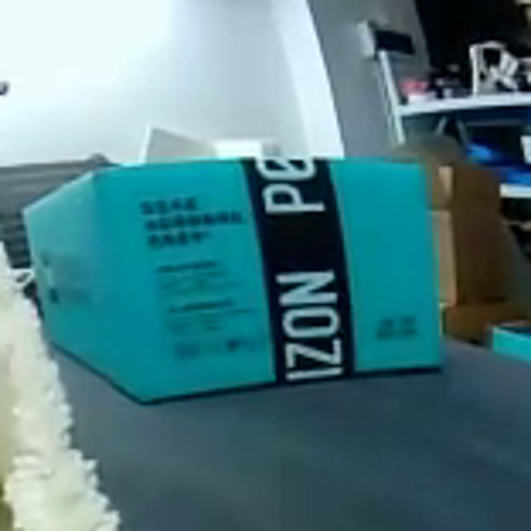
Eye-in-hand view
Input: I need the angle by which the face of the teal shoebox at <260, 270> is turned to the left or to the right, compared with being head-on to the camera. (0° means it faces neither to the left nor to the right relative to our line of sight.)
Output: Right by 25°.
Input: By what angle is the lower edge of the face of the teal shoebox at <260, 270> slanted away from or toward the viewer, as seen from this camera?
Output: Away by 2°.
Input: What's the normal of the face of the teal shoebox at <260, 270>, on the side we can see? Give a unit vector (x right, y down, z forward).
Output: (0.42, 0.03, -0.91)
